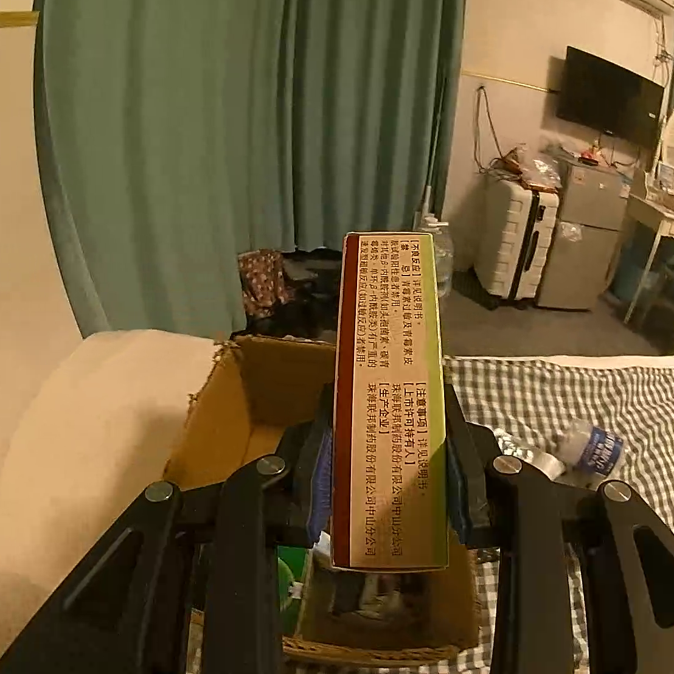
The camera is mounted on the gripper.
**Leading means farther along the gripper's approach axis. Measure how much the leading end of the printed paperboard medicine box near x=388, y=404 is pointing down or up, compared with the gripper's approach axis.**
45 deg up.

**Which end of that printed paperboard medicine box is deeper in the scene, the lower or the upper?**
Upper.

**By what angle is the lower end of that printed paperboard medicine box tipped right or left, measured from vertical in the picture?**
2 deg right.

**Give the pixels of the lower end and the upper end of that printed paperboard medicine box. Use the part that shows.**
x=394, y=573 and x=382, y=232

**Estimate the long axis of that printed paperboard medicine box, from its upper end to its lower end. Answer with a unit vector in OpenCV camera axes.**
x=-0.03, y=0.91, z=-0.41

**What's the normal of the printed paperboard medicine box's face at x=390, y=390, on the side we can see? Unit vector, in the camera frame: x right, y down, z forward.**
x=-0.18, y=-0.41, z=-0.89

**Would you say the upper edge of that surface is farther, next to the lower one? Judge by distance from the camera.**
Yes.

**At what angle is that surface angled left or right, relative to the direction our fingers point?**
7 deg left.

